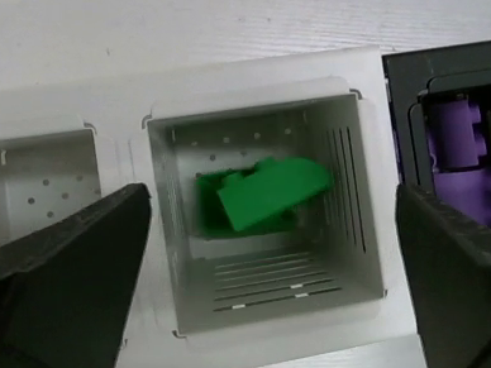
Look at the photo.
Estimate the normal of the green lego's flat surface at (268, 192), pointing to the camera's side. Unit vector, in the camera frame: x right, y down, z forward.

[-0.06, -0.17, -0.98]

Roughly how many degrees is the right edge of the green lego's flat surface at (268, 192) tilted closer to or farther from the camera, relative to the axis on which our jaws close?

Farther by 1°

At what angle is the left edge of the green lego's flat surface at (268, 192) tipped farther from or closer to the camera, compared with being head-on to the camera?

Farther by 1°

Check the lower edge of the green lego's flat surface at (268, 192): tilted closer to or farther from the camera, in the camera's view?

Closer

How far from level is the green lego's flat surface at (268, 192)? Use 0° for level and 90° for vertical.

16°

